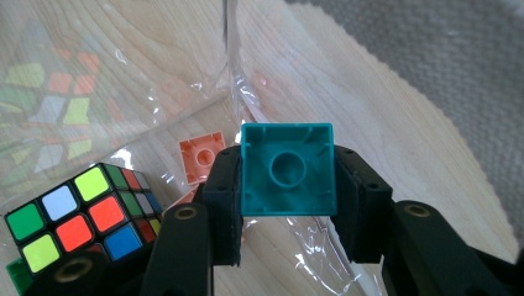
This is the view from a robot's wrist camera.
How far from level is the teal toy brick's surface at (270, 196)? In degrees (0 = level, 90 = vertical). 6°
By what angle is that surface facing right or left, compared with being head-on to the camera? 0°
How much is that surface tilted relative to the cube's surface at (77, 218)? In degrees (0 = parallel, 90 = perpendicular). 7°
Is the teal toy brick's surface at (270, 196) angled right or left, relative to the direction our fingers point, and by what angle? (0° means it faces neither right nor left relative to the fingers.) Left by 2°
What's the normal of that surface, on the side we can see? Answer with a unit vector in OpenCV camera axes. (-0.02, -0.28, -0.96)
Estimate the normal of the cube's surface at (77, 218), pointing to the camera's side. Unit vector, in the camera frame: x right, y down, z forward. (0.05, -0.20, -0.98)
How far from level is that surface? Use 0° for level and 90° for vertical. 0°
